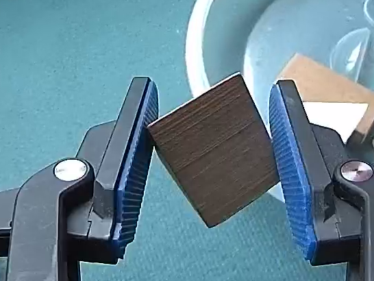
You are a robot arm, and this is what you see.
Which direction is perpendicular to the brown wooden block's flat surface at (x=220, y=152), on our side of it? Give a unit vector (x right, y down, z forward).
x=0.28, y=0.28, z=-0.92
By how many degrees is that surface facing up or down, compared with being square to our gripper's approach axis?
20° up.
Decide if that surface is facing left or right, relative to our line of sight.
Right.
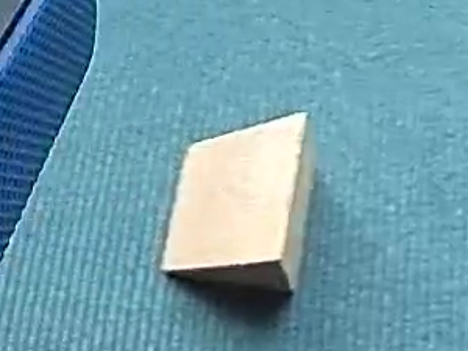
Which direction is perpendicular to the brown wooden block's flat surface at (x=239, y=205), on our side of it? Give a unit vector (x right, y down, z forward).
x=-0.77, y=-0.38, z=-0.51
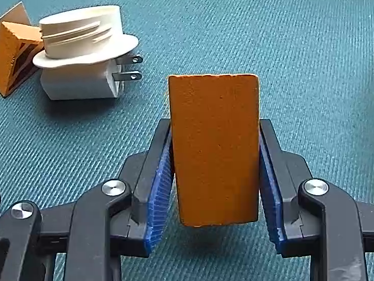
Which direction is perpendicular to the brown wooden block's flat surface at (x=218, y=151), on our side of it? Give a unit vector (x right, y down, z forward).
x=-0.05, y=0.29, z=-0.95
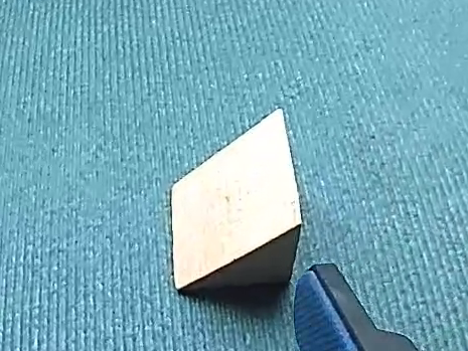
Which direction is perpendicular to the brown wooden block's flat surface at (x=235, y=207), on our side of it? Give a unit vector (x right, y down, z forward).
x=-0.65, y=-0.34, z=-0.68
